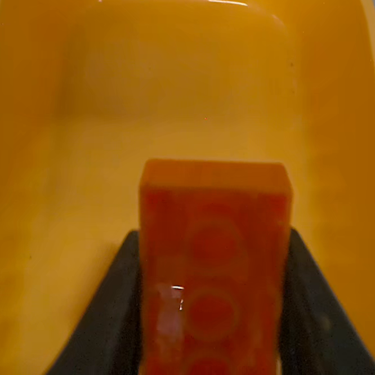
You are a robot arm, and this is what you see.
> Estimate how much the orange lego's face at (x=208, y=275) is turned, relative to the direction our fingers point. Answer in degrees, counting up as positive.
24
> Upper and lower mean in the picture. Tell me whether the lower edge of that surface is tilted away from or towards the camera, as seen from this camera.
away
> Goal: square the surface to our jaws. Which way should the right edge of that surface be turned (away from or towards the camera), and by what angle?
0°
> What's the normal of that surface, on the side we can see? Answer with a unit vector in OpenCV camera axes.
[-0.03, 0.41, -0.91]
